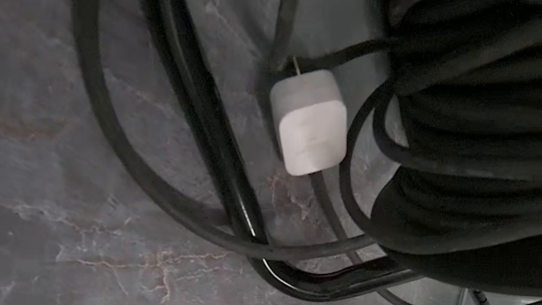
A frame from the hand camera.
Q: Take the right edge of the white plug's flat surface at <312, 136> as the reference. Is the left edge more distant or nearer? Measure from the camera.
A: Nearer
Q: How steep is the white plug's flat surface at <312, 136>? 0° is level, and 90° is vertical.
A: 59 degrees
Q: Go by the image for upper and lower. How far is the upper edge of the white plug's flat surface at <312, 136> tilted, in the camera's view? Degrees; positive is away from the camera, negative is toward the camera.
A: -45
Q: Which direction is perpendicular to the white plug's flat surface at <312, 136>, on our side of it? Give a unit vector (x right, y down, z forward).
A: [0.18, 0.71, -0.68]
